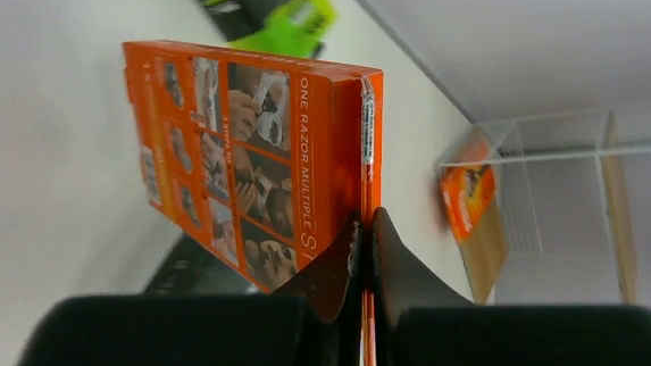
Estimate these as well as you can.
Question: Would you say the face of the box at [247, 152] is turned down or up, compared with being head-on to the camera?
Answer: Down

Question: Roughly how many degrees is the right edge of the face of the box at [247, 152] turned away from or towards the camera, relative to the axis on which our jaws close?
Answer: Towards by 43°

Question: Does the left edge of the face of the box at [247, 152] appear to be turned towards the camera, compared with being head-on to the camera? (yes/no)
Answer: No

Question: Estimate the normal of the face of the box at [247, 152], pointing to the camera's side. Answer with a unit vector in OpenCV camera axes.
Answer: (-0.74, 0.26, -0.61)

